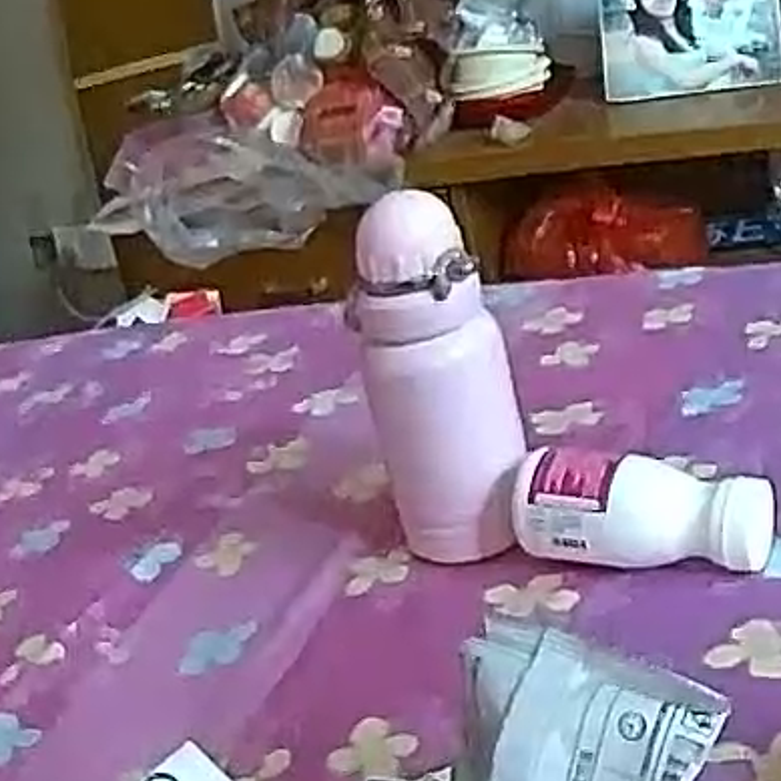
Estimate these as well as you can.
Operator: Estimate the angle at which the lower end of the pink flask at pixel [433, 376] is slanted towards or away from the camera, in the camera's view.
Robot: 16 degrees away
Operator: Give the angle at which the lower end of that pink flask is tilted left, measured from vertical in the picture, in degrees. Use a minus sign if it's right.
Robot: -12
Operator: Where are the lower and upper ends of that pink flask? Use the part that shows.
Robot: [475, 560] and [399, 190]
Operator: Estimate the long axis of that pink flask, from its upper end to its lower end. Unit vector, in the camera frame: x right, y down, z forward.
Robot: [0.22, 0.94, 0.27]
